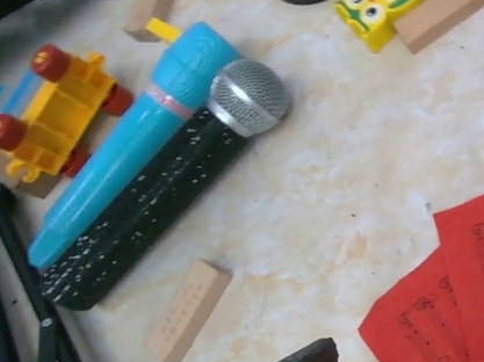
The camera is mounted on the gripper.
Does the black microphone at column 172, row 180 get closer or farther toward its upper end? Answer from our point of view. Closer.
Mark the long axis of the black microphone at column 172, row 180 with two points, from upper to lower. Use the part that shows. column 275, row 73 and column 54, row 302
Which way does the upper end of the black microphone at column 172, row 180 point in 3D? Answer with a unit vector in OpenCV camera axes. [0.65, -0.71, -0.28]
